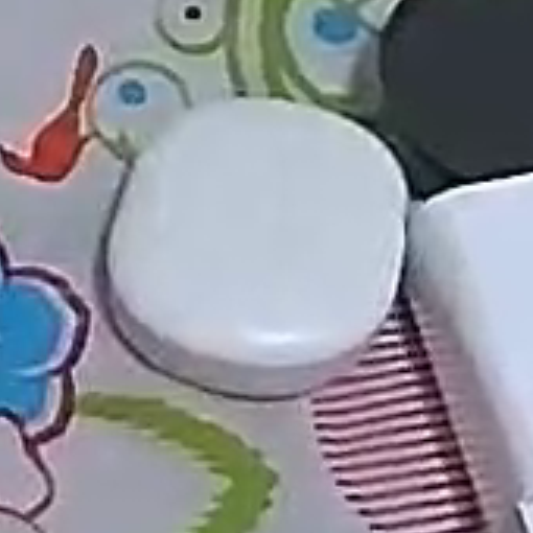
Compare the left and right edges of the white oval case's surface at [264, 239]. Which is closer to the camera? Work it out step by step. Normal (right, down, forward): (0.12, -0.54, -0.83)
Result: left
